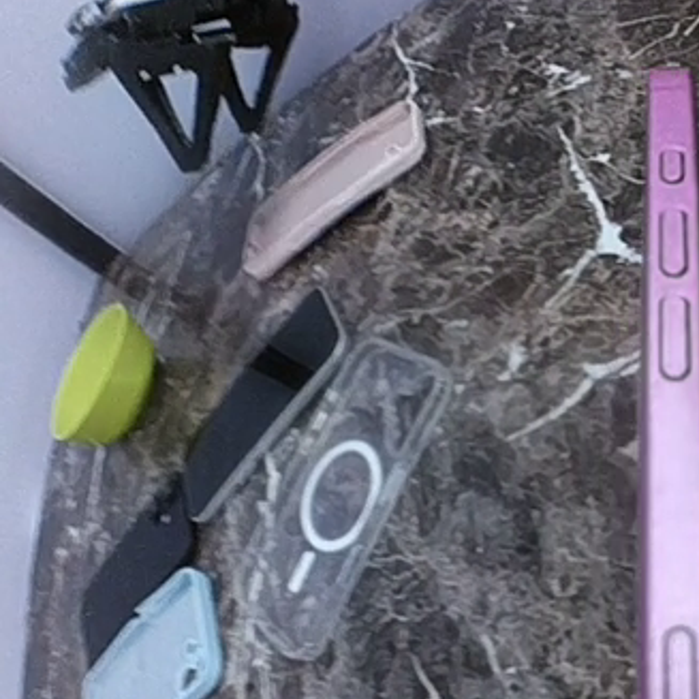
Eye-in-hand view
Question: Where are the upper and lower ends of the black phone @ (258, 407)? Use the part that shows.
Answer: (339, 306) and (183, 511)

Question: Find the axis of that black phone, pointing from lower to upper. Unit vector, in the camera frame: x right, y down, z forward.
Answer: [0.64, -0.74, -0.20]

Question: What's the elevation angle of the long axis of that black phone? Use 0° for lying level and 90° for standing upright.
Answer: 1°

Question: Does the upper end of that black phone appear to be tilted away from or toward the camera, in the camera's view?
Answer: Toward

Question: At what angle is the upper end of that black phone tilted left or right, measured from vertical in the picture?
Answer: Right by 37°

